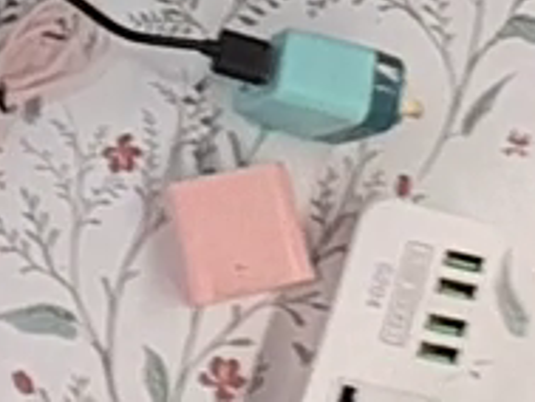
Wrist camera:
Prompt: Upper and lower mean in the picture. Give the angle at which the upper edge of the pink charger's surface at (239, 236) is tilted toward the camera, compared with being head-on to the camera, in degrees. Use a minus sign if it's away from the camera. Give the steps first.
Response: Normal (right, down, forward): x=0.03, y=-0.15, z=-0.99
Result: -6

